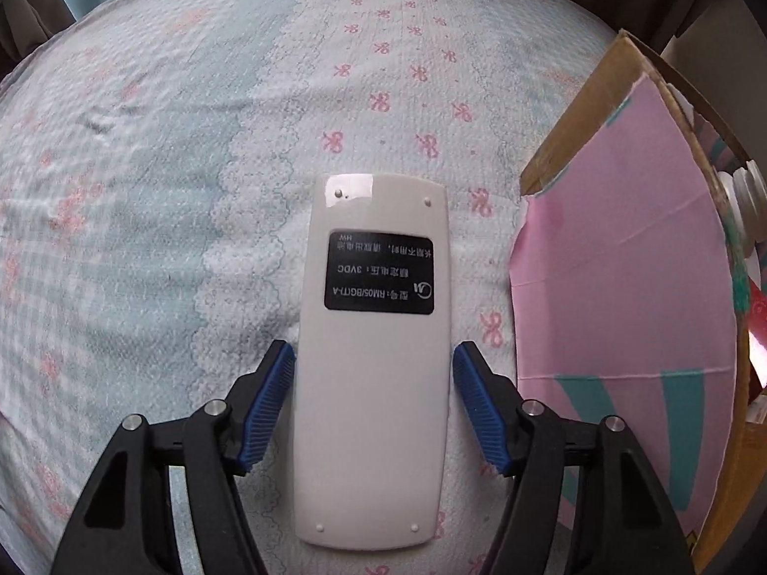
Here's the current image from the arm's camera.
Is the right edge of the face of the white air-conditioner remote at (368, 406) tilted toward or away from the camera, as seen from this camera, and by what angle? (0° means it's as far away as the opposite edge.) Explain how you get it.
Normal (right, down, forward): (0.10, -0.34, -0.94)
Result: 3 degrees away from the camera
